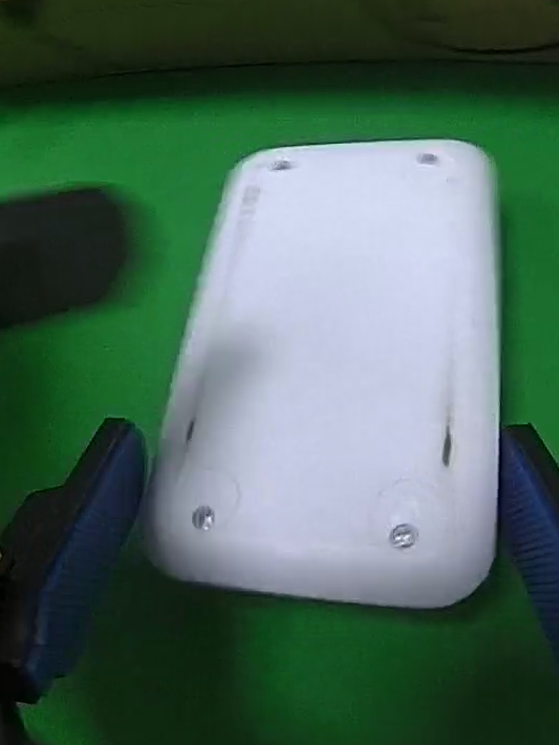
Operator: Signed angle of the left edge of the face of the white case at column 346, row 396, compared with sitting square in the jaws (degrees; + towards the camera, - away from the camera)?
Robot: -10
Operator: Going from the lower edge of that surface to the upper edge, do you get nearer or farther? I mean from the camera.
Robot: Farther.
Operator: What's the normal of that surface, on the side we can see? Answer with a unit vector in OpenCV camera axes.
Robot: (-0.21, -0.44, -0.87)
